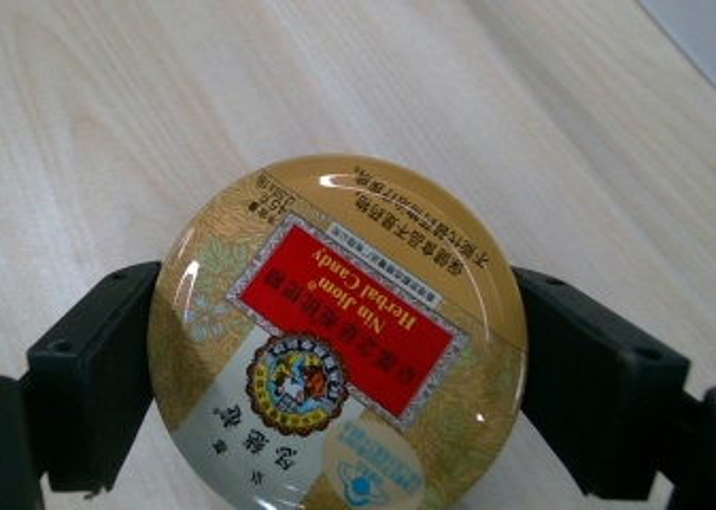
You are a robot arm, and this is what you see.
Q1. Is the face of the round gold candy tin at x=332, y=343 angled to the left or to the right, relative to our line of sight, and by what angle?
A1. 3 degrees to the right.

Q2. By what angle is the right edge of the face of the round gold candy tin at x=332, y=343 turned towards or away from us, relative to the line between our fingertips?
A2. 3 degrees towards us.

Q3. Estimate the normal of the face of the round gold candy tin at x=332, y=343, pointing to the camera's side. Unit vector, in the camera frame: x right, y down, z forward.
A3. (0.11, -0.19, -0.98)

